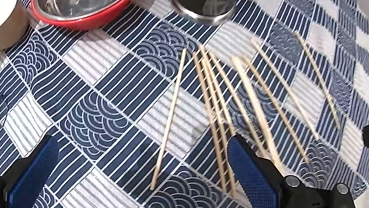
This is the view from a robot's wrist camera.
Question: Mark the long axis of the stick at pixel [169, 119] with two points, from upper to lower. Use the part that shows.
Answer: [184, 48] and [151, 189]

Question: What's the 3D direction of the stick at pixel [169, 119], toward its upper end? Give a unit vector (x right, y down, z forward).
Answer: x=0.19, y=-0.94, z=0.30

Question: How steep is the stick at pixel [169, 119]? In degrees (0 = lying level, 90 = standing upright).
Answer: 0°

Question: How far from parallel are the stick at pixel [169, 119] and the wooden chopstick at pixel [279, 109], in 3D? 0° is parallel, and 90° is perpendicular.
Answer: 42°

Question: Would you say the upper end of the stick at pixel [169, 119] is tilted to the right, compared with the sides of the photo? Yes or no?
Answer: Yes

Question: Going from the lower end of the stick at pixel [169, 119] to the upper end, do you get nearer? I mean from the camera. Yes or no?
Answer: No

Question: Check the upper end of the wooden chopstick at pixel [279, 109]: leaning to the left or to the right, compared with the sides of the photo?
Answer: To the left

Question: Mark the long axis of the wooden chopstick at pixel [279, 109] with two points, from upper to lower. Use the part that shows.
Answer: [244, 56] and [307, 164]

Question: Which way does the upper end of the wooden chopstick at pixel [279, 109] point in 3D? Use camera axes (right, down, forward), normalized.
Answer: x=-0.51, y=-0.84, z=0.18

